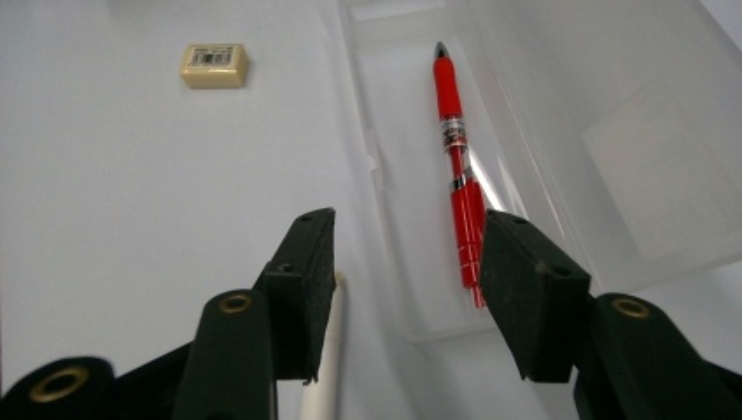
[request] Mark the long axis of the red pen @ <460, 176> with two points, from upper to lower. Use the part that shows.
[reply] <441, 42> and <479, 307>
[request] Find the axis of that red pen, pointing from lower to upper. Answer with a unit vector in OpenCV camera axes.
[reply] (-0.04, -0.93, 0.37)
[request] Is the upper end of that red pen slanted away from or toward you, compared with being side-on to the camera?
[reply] Away from me
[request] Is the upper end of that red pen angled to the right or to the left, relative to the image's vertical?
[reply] To the left
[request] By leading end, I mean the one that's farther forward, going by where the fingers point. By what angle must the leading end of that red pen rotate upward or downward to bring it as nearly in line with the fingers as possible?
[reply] Turn it downward by 51°
